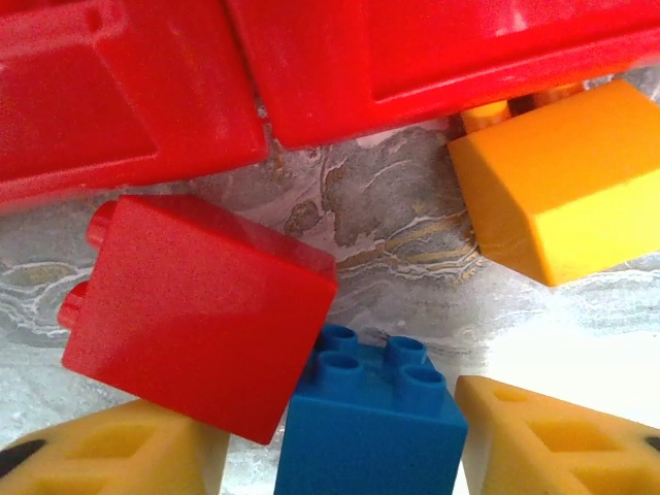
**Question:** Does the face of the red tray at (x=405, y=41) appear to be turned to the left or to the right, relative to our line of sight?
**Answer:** Right

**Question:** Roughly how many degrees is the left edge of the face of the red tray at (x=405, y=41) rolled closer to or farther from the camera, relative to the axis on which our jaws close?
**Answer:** 13 degrees closer

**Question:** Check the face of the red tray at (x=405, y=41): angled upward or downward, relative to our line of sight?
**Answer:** Down

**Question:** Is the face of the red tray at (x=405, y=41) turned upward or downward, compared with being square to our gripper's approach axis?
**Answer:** Down

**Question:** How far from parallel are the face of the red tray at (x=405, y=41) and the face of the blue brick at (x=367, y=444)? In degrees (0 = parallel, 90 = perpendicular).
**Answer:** 44 degrees

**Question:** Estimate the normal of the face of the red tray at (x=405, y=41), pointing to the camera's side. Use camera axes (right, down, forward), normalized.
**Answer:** (0.21, 0.74, -0.64)

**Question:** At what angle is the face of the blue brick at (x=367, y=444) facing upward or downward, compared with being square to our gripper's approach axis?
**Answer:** 19 degrees up

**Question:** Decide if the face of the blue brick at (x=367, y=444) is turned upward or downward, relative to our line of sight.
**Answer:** Down

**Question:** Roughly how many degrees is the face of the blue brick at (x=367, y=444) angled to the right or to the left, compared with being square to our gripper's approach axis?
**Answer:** 0 degrees

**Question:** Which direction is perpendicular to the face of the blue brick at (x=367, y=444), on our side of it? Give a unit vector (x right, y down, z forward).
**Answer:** (-0.02, 0.12, -0.99)

